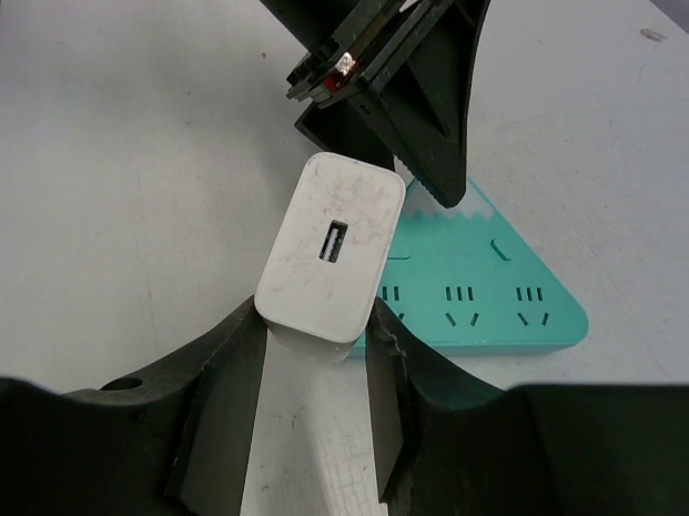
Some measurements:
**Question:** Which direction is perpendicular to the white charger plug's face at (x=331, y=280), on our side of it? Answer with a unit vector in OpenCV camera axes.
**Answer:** x=0.05, y=-0.30, z=-0.95

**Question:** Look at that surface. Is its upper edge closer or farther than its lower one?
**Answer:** farther

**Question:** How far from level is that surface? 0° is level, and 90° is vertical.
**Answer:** 15 deg

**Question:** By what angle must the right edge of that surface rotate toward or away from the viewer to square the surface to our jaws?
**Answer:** turn it 1 deg toward the viewer

